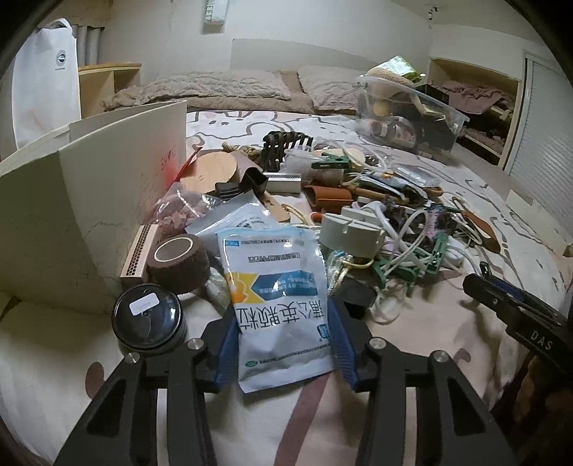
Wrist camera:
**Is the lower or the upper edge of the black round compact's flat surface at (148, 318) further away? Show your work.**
Normal (right, down, forward): (0.15, -0.75, -0.64)
Result: upper

